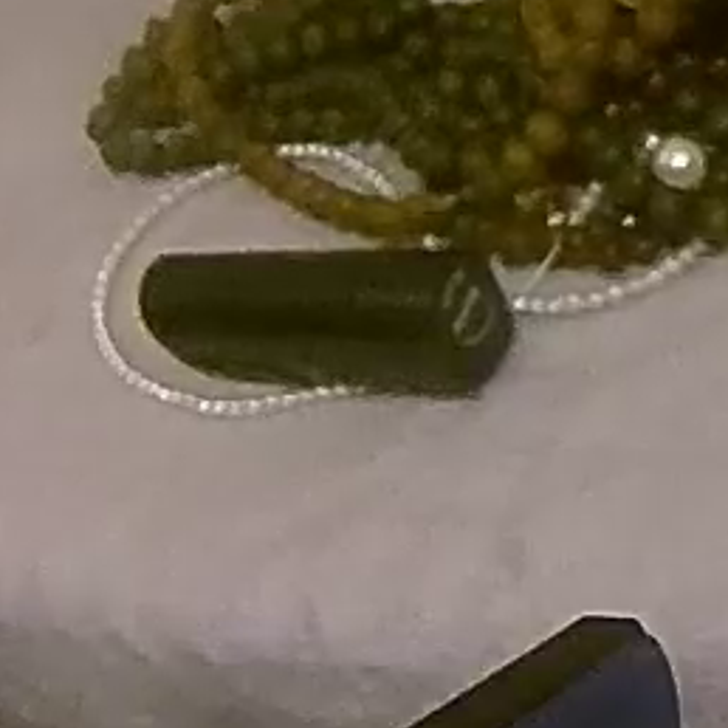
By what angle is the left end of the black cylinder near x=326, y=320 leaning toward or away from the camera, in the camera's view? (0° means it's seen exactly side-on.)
41 deg away
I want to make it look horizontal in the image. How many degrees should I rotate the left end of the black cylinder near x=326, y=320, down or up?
turn it 3 deg down
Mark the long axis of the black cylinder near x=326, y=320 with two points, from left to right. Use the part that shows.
x=138, y=309 and x=515, y=329
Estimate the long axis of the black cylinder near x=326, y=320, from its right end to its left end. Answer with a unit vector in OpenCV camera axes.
[-0.77, -0.04, 0.64]
